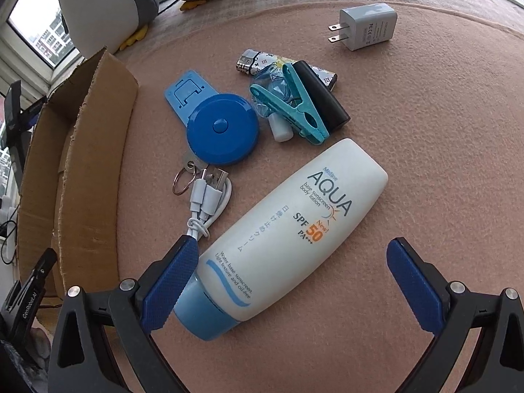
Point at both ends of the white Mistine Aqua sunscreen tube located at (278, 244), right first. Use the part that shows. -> (367, 154) and (184, 326)
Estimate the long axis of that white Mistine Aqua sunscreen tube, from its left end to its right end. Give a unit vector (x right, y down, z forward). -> x=0.73, y=-0.68, z=0.03
